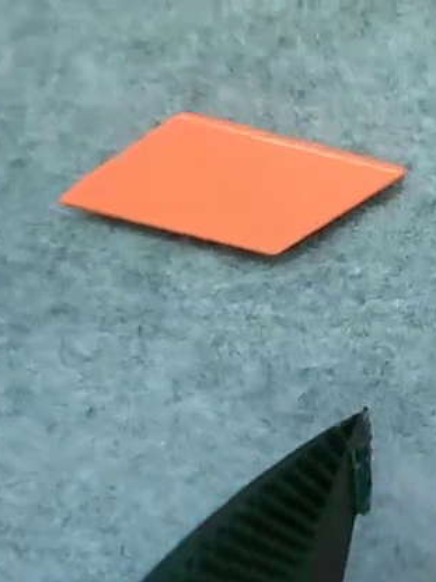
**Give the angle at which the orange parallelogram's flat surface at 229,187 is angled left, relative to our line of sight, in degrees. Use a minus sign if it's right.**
15

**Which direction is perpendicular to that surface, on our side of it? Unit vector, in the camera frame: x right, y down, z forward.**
(-0.27, 0.23, -0.94)

